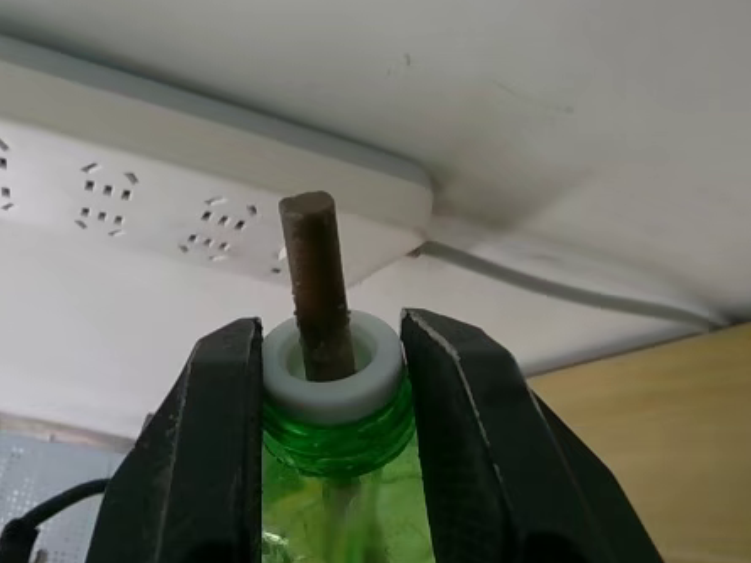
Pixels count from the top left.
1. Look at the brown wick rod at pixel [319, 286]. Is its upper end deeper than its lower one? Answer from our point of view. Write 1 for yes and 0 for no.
0
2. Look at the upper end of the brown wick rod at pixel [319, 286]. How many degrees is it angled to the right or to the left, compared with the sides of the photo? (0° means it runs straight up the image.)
left by 7 degrees
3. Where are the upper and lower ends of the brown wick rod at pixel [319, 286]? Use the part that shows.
[307, 193] and [331, 380]
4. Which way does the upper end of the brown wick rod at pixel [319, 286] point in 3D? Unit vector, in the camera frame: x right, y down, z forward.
[-0.10, -0.94, -0.33]
